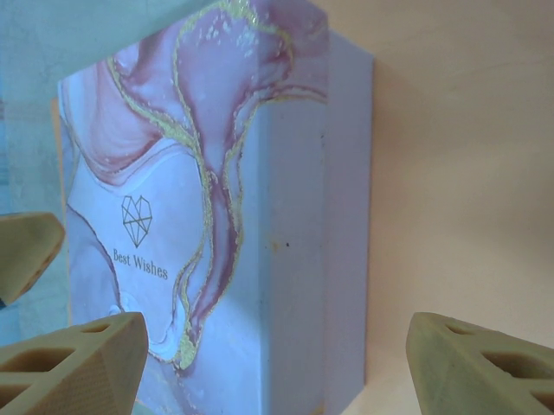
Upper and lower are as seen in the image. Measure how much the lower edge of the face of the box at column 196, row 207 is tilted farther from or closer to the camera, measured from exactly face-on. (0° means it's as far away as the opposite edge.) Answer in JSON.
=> {"direction": "farther", "degrees": 8}
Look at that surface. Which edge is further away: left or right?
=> Left
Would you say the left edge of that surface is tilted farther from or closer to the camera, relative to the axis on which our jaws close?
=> Farther
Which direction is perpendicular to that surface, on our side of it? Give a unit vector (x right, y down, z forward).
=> (-0.65, 0.08, -0.76)
